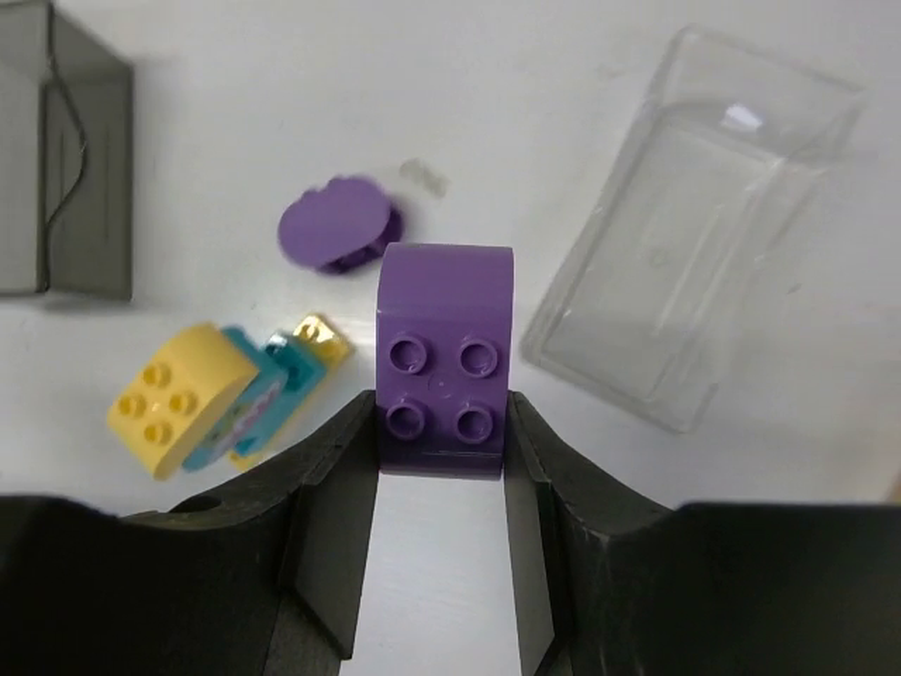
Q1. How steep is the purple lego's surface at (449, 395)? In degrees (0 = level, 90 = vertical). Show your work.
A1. Normal (right, down, forward): x=0.01, y=0.23, z=-0.97
Up: x=-0.18, y=-0.05, z=-0.98
Result: 20°

